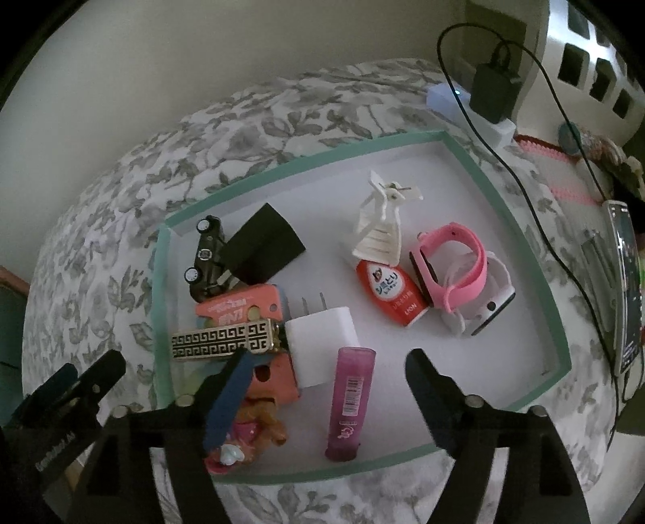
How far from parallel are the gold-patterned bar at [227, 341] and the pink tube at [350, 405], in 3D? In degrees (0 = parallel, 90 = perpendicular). 71°
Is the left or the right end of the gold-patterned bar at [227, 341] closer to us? the right end
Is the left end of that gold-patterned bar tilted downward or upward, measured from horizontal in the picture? downward
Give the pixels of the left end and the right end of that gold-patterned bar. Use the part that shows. [170, 349] and [285, 331]
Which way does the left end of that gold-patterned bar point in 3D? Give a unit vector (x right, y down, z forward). [-0.97, 0.23, 0.12]
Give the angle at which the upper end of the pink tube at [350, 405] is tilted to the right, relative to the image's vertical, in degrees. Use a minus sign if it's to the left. 10
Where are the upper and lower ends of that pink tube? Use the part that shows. [360, 346] and [338, 462]
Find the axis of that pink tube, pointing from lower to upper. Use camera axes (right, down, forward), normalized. [0.10, -0.99, -0.07]
